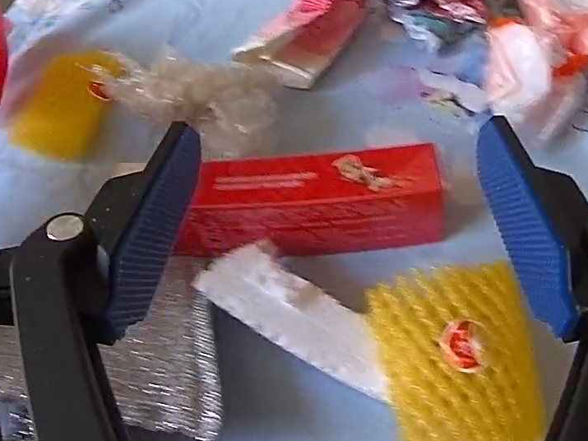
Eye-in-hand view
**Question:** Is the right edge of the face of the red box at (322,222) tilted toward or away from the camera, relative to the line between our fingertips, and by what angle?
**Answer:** 2° away.

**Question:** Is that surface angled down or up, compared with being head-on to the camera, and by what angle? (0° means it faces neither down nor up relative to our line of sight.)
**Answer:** 56° down.

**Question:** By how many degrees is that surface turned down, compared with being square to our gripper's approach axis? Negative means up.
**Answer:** 15

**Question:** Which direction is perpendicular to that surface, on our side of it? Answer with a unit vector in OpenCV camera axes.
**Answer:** (-0.03, 0.82, -0.57)

